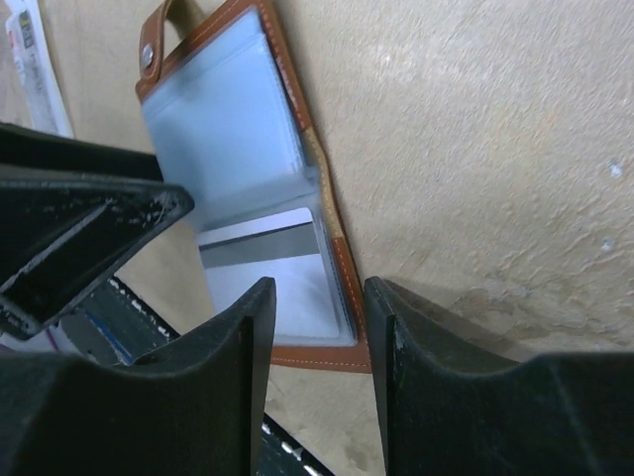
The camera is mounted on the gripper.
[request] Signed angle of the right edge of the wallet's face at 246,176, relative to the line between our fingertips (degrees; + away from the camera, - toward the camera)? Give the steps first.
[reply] Normal (right, down, forward): (-0.58, 0.25, -0.77)
Line between the fingertips: (1.00, -0.01, -0.02)
Result: -34
